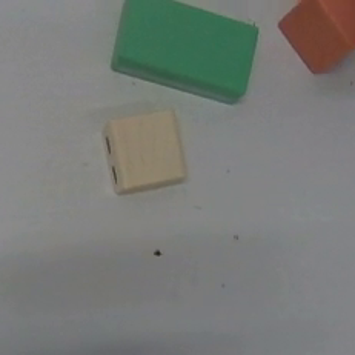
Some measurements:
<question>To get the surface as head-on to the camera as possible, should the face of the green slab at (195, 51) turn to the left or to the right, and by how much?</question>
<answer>turn it 22° left</answer>
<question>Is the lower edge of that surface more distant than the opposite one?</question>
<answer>no</answer>
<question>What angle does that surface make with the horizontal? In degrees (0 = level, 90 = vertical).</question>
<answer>2°</answer>
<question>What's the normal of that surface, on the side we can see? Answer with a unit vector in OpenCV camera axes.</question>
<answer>[0.34, -0.16, -0.93]</answer>
